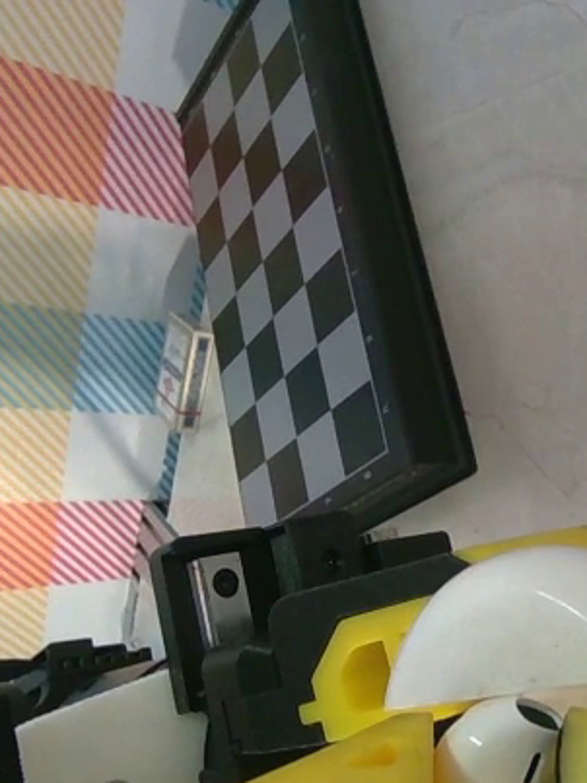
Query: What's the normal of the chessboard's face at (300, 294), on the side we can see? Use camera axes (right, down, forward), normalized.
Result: x=-0.87, y=-0.06, z=-0.50
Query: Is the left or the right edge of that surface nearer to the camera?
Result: The right edge.
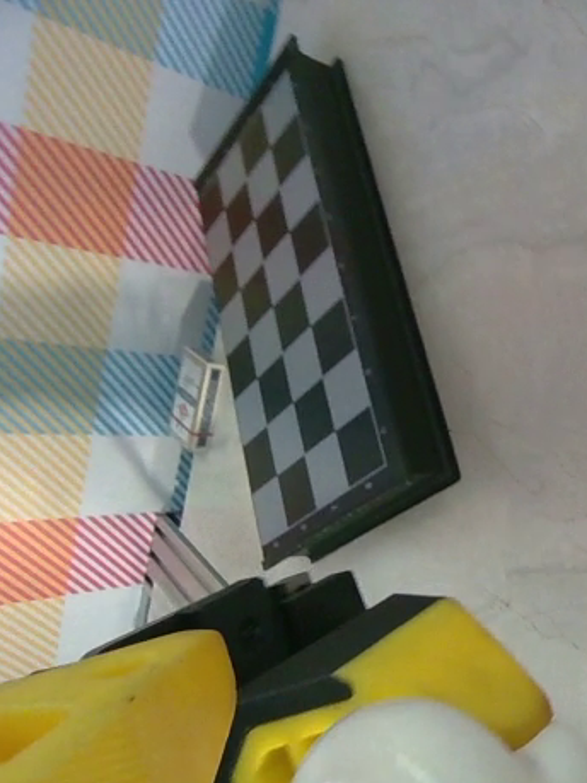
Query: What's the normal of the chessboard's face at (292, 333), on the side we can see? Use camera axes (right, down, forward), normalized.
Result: x=-0.86, y=-0.06, z=-0.51
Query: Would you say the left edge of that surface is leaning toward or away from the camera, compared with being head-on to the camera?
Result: Away from the camera.
